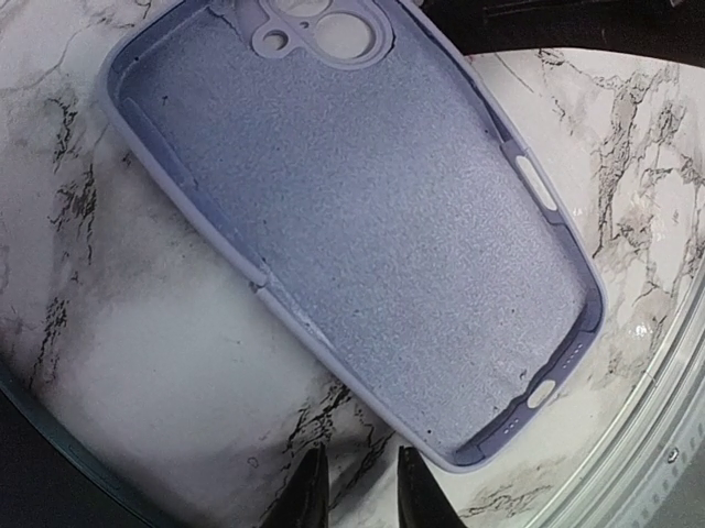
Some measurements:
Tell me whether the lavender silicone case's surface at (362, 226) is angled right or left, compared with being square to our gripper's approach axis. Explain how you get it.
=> Normal (right, down, forward): (0.21, 0.07, -0.97)
Fingers: (0.02, -0.40, 0.92)
Result: right
